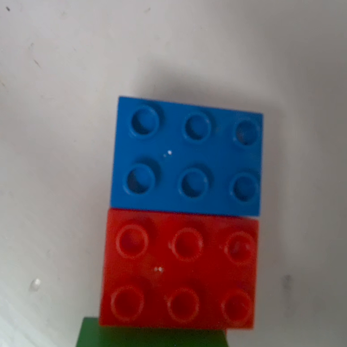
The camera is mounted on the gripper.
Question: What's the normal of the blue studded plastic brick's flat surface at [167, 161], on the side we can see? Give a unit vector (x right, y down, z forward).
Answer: [0.19, -0.06, -0.98]

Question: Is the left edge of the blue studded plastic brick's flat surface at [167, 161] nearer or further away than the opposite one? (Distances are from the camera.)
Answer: Nearer.

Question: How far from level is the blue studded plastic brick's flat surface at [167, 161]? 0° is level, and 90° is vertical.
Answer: 11°.

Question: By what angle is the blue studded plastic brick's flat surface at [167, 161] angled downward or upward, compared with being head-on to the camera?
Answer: 6° up.

